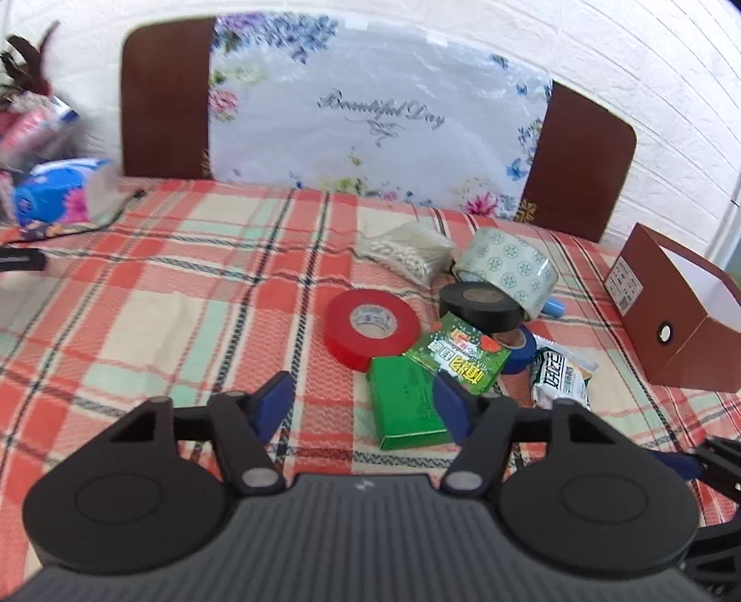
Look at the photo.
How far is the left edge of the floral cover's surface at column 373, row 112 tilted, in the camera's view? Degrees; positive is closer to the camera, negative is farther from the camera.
3

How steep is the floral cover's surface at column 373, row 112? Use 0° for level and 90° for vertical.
87 deg.

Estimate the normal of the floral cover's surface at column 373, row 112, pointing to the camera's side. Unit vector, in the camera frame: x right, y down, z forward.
[0.05, 0.62, -0.79]

